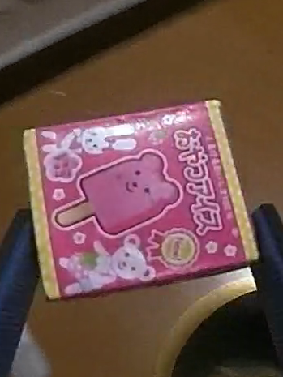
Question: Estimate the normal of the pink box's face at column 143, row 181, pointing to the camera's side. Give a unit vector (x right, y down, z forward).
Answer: (0.02, -0.31, -0.95)

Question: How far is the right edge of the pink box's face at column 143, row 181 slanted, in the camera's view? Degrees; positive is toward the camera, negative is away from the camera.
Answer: -2

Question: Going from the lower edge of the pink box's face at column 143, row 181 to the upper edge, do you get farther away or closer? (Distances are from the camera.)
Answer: farther away

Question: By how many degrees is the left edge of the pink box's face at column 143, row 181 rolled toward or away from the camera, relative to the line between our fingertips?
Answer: toward by 2 deg

